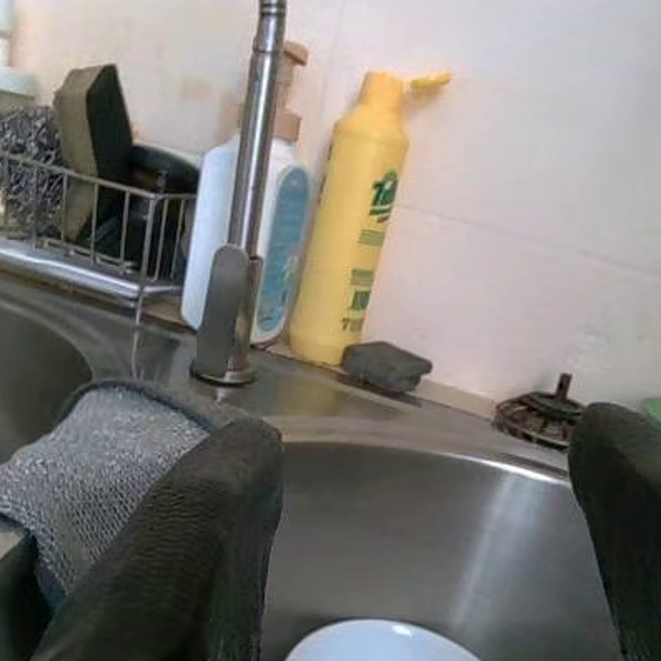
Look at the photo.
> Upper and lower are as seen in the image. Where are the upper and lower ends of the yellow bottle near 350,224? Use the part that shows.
386,73 and 317,362
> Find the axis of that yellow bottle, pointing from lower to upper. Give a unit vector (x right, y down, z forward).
[0.24, -0.96, -0.17]
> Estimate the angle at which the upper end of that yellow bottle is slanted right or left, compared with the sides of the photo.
Right by 14 degrees
